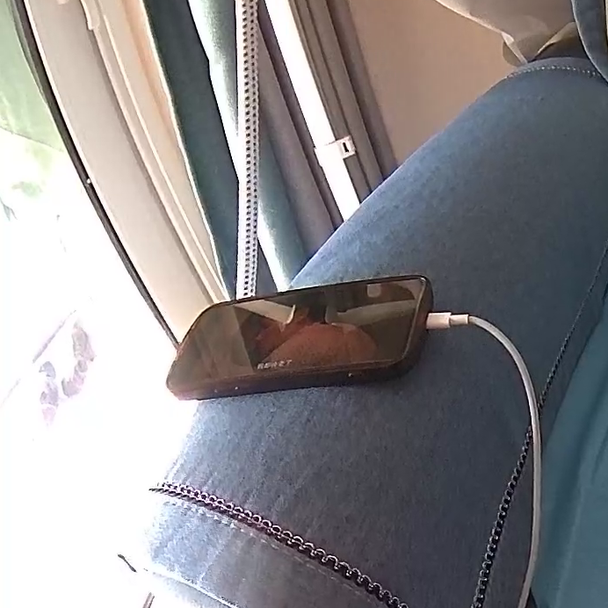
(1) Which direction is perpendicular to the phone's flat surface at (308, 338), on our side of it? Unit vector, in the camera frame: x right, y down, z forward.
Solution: (-0.32, -0.77, -0.55)
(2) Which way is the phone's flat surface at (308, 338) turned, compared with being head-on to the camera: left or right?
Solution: left
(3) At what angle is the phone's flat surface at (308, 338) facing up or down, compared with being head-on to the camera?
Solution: 51° up
